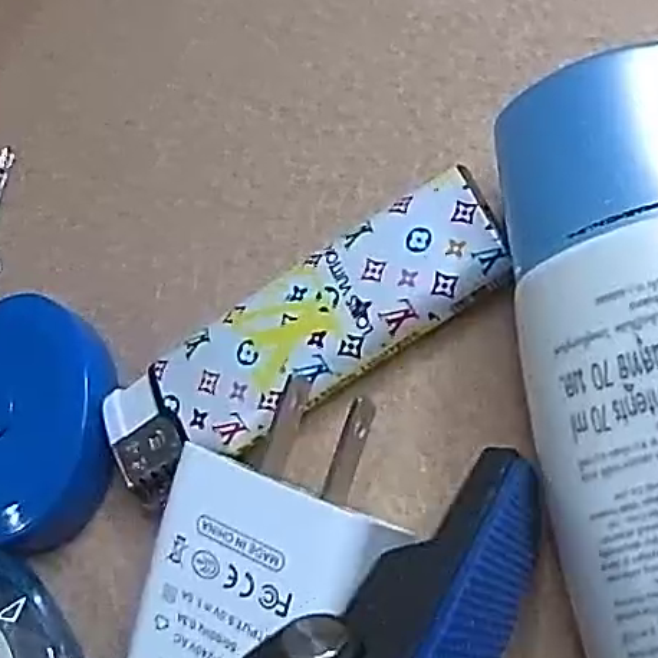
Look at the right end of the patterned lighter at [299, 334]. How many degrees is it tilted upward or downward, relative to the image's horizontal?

32 degrees upward

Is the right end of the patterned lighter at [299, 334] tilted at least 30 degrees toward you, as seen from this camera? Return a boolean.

false

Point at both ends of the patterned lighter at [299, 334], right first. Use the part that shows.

[495, 216] and [110, 458]

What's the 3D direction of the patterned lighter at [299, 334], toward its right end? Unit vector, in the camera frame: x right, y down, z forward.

x=0.84, y=-0.50, z=-0.23

